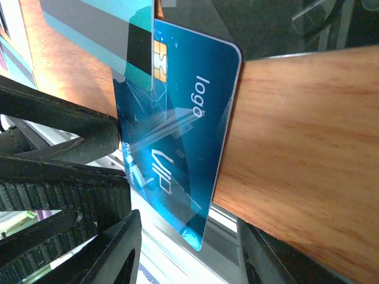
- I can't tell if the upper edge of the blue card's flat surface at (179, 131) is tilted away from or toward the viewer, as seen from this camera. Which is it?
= toward the viewer
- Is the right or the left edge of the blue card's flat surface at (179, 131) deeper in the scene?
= the left edge
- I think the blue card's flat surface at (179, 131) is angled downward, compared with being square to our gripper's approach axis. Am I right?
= yes
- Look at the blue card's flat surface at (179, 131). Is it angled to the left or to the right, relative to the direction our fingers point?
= to the left
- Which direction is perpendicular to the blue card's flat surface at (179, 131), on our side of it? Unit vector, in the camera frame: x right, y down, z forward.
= [-0.69, 0.41, -0.60]
